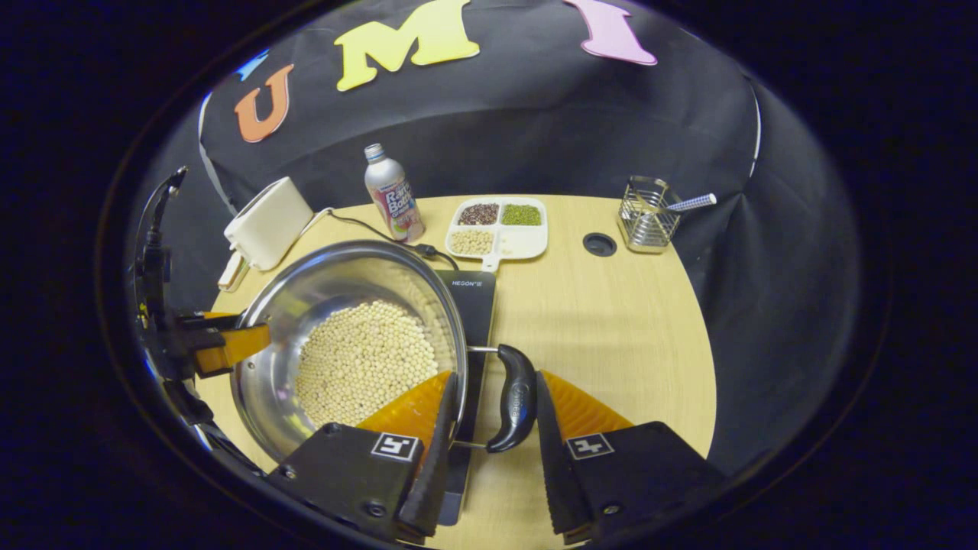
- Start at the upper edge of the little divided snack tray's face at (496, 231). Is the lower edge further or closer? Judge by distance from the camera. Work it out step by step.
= Normal (right, down, forward): [-0.17, -0.60, -0.78]
Result: Closer
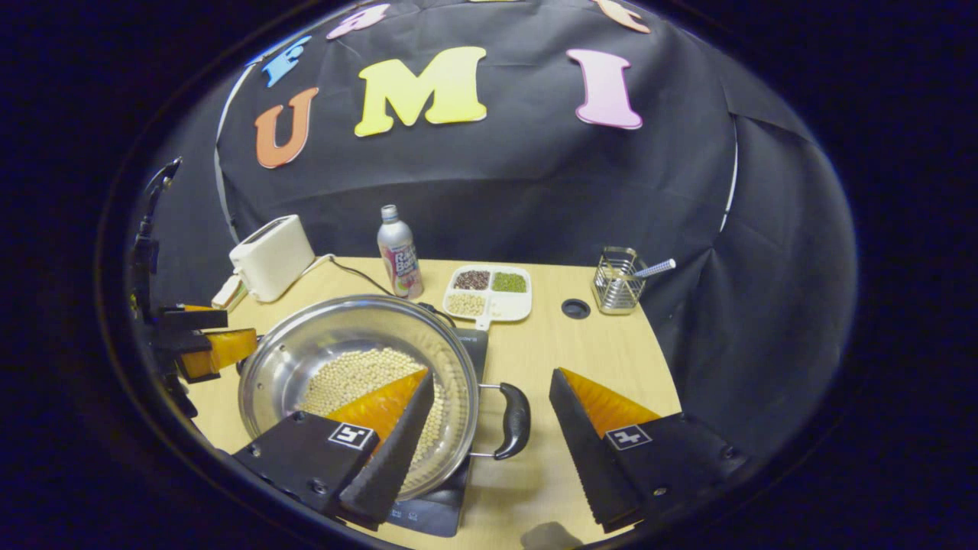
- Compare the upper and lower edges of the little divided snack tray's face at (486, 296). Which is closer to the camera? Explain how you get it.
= Normal (right, down, forward): [-0.07, -0.80, -0.60]
Result: The lower edge
